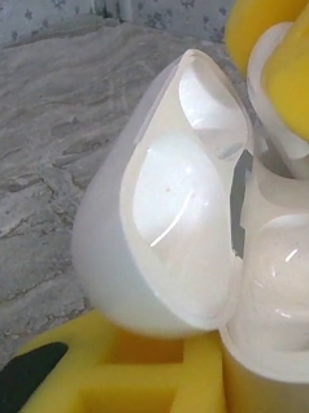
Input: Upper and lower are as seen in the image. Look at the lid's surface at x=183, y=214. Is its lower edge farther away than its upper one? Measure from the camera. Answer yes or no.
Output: No.
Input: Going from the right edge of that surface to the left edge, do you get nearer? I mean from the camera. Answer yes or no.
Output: Yes.
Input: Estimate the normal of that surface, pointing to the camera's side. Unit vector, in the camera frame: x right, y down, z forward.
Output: [0.66, -0.50, -0.56]
